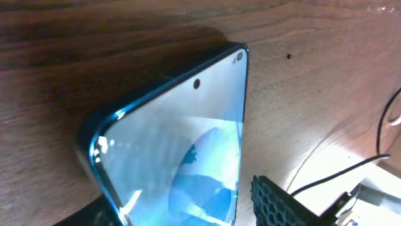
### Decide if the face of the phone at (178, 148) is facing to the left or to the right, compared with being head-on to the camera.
To the right.

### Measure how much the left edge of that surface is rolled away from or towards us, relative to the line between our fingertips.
Towards us by 43°.

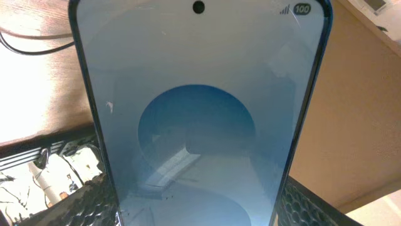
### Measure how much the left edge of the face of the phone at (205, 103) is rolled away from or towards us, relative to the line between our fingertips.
0°.

